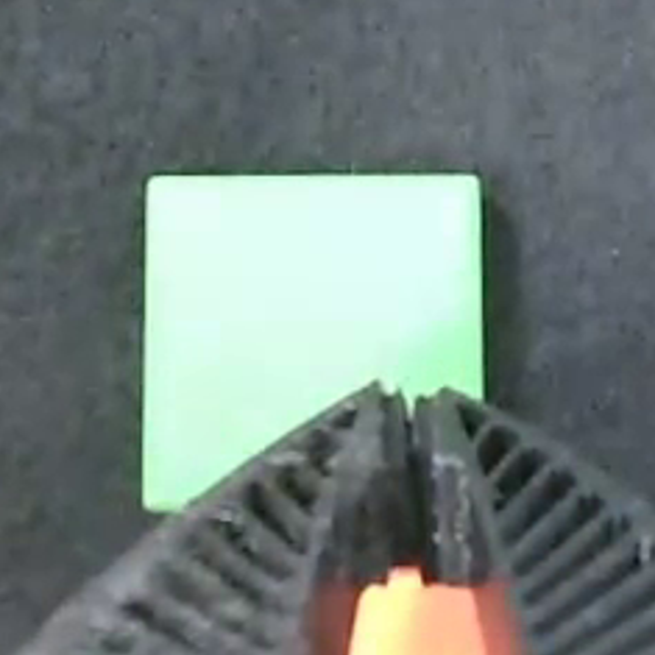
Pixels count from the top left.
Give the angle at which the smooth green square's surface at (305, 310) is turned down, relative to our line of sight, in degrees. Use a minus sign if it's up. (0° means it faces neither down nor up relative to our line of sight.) -4
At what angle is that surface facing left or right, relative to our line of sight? 6° left
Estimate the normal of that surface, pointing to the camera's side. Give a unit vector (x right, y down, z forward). x=-0.08, y=-0.06, z=-1.00
